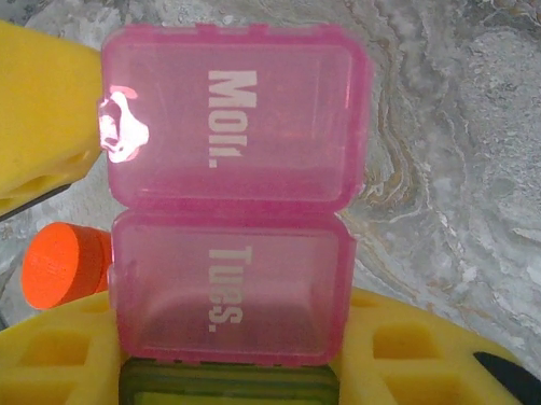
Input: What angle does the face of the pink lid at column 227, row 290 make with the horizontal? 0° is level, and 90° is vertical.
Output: 44 degrees
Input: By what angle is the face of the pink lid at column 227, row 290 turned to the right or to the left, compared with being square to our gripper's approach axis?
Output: 1 degree to the left
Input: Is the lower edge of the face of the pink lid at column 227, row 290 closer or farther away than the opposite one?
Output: farther away
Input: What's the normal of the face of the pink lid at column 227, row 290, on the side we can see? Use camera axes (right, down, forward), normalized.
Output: [0.09, 0.31, -0.94]
